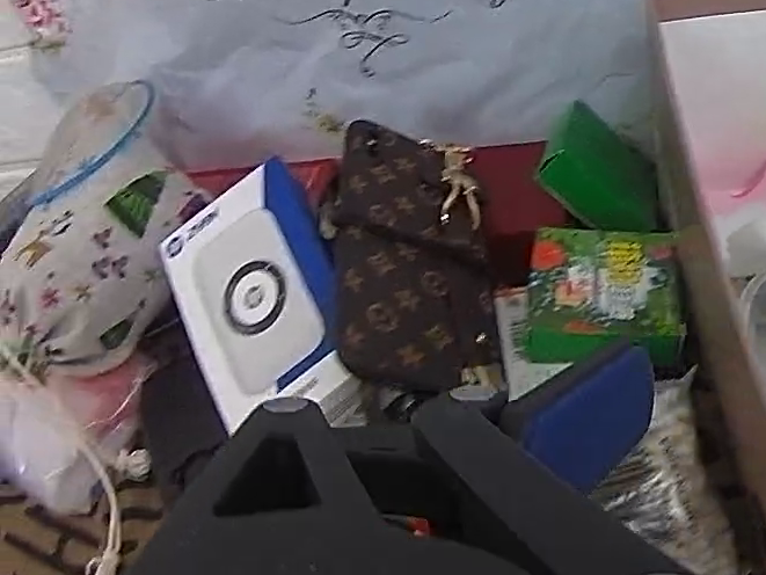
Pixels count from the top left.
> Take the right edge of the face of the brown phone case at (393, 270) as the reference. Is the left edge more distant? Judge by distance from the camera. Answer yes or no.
no
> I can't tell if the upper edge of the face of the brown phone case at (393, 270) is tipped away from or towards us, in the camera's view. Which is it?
away
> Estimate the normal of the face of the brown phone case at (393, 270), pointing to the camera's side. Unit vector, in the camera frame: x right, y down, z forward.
[0.36, -0.64, -0.67]
